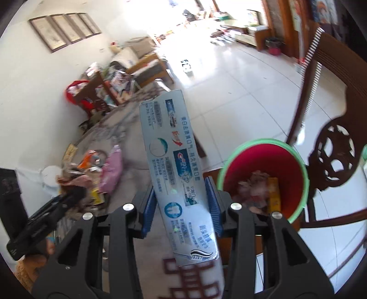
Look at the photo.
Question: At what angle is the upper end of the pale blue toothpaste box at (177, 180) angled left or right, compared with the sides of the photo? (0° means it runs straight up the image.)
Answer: 13° left

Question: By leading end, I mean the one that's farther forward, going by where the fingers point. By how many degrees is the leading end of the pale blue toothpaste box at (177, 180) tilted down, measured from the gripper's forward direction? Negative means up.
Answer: -68

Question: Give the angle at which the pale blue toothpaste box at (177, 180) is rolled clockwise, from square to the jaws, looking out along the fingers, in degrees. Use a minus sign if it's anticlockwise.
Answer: -13

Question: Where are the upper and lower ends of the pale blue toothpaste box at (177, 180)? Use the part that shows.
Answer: (159, 93) and (198, 265)

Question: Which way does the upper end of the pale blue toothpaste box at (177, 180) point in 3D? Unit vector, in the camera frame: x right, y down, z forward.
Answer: [-0.21, -0.97, 0.08]

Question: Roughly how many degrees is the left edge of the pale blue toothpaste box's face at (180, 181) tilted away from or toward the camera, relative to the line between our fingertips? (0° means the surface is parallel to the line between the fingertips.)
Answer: 0°

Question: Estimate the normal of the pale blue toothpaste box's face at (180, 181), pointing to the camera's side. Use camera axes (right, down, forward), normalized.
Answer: [0.01, -0.08, -1.00]

